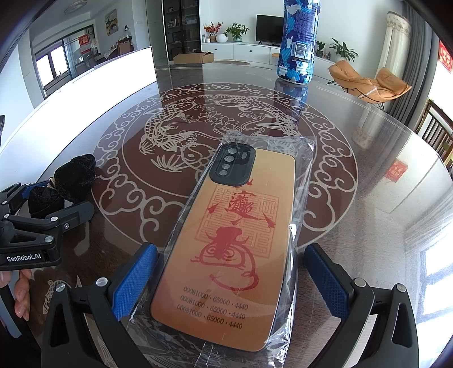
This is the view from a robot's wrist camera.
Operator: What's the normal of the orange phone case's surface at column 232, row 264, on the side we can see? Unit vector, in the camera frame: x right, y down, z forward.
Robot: x=-0.04, y=-0.65, z=-0.76
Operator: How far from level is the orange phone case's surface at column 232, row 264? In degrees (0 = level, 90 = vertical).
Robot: 2°
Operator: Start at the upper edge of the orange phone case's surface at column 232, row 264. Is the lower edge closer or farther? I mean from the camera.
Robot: Closer
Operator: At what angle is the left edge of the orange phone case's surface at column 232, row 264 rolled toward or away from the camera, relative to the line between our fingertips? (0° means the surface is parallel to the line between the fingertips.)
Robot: Away from the camera by 2°
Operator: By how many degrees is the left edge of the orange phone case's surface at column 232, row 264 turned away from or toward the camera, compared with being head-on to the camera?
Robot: Away from the camera by 1°
